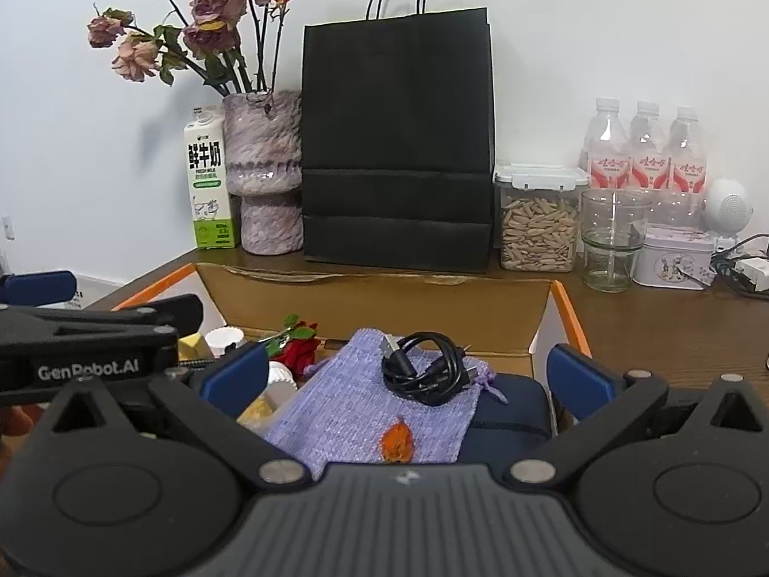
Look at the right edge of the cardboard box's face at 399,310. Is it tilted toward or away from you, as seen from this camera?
toward
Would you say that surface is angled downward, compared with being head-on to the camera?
yes
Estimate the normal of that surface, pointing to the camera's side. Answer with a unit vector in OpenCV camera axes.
x=-0.23, y=0.38, z=-0.89
